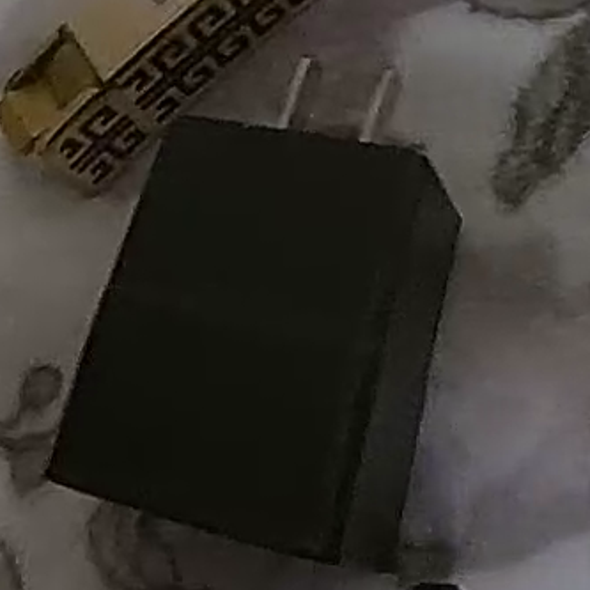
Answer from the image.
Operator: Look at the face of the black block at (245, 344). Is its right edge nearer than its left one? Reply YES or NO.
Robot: YES
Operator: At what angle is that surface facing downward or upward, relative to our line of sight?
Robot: 16° up
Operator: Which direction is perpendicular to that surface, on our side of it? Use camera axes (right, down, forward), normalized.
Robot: x=-0.32, y=-0.30, z=-0.90
